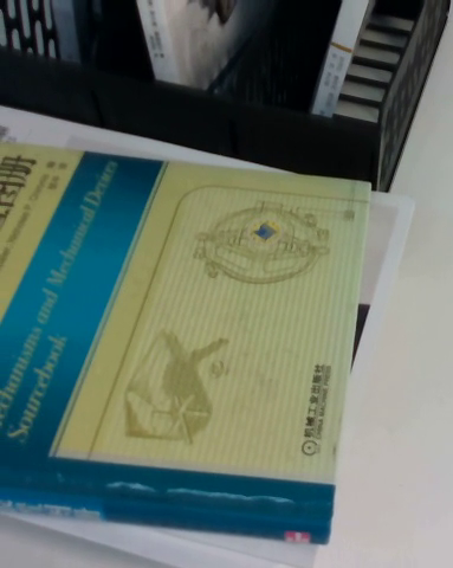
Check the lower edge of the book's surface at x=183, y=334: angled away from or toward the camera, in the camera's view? Toward.
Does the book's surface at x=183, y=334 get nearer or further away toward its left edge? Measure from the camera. Further away.
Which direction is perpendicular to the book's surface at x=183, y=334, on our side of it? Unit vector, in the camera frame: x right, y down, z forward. (-0.08, -0.61, -0.78)
